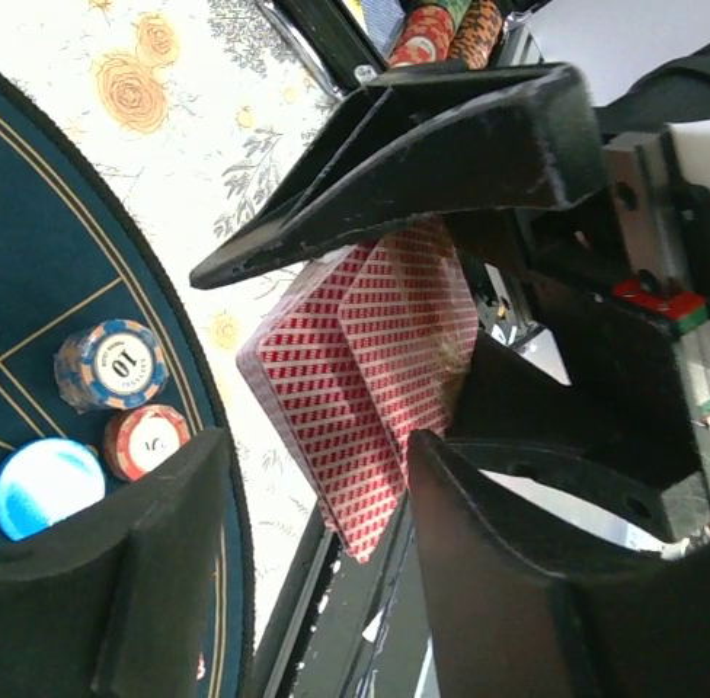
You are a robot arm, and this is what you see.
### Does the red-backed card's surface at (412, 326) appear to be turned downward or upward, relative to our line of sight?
Up.

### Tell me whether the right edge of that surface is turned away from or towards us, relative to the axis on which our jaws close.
Away.

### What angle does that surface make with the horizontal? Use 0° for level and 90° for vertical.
12°.

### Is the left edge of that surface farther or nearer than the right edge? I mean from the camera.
Nearer.

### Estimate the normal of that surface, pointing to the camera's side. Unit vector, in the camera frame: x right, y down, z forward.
[0.87, -0.09, -0.49]

